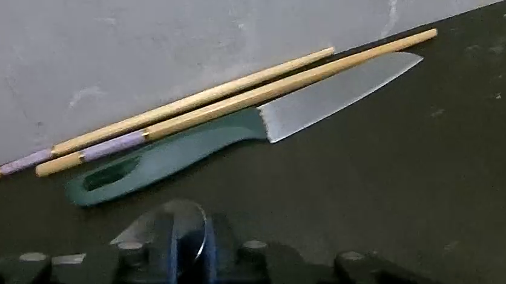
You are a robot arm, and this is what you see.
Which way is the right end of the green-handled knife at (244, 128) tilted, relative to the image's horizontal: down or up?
up

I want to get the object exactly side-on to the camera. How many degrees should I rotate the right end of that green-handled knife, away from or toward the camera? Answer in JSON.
{"turn": "toward", "degrees": 7}

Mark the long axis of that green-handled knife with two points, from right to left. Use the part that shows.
(421, 57) and (66, 195)

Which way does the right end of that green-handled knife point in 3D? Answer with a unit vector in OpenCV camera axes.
(0.93, -0.36, 0.11)

